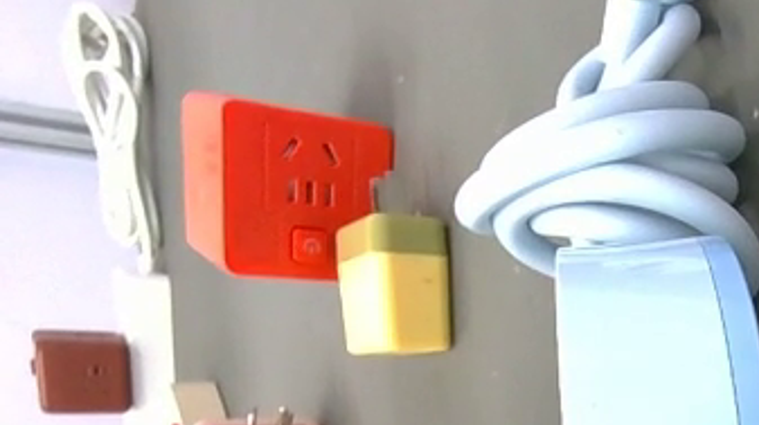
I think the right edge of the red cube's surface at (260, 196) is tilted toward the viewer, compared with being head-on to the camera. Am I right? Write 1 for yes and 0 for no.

0

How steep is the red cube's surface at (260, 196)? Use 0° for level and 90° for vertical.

89°.

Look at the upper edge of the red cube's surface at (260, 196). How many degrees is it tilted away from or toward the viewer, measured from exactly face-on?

4° toward the viewer.

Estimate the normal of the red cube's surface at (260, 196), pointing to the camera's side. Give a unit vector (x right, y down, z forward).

x=0.32, y=0.09, z=-0.94

